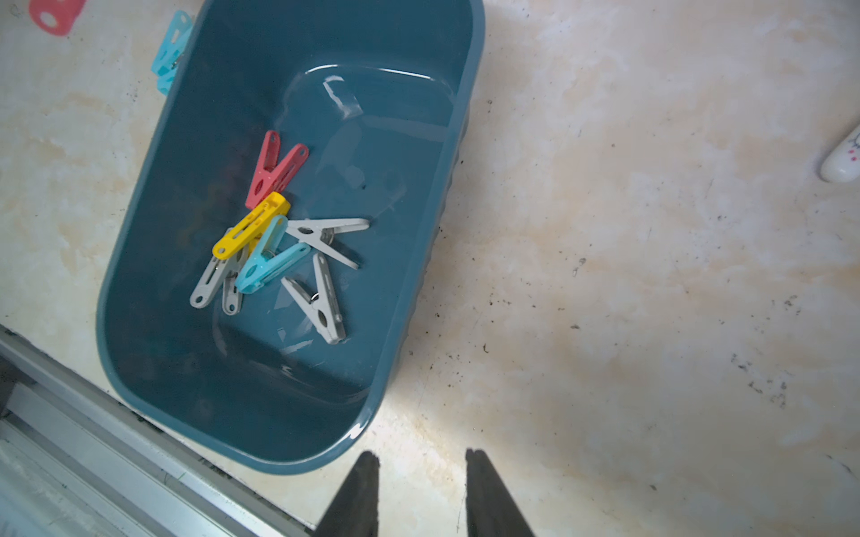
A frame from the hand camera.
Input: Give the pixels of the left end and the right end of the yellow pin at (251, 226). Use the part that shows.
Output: (216, 257) and (283, 196)
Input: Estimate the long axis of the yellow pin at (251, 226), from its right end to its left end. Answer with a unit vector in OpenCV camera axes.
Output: [-0.60, 0.72, -0.36]
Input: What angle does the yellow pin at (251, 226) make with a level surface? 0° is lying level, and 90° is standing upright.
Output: 19°.
